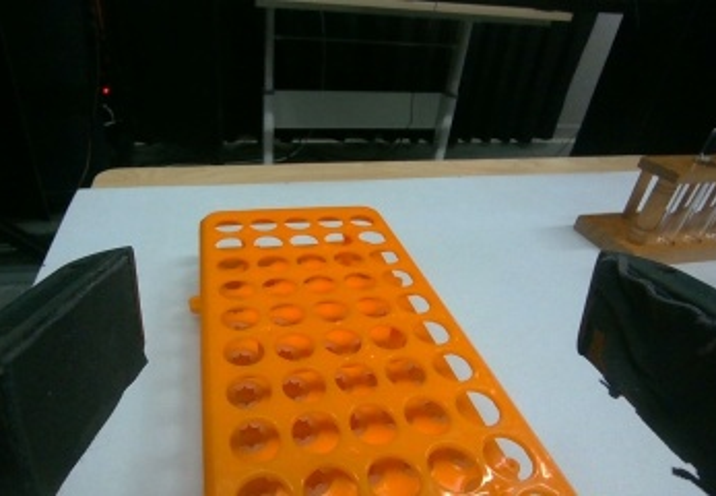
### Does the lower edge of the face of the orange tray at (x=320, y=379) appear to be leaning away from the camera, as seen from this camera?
no

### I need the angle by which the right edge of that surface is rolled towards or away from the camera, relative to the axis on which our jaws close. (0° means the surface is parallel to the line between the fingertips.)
4 degrees away

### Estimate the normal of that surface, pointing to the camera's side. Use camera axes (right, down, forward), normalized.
x=0.12, y=-0.85, z=-0.52

